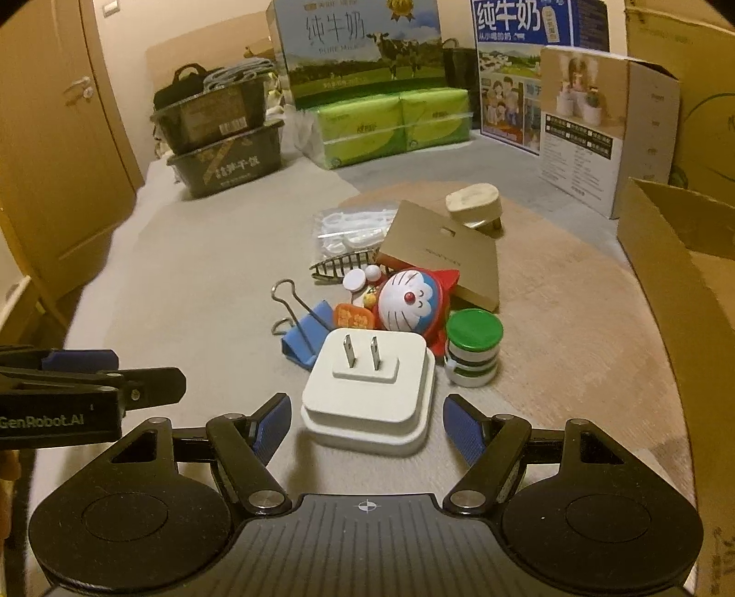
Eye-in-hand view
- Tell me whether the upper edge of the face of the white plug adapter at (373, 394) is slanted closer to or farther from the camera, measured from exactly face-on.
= farther
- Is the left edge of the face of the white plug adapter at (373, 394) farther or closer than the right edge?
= farther
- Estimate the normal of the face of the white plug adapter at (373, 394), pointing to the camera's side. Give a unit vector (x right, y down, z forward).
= (-0.16, -0.71, -0.68)
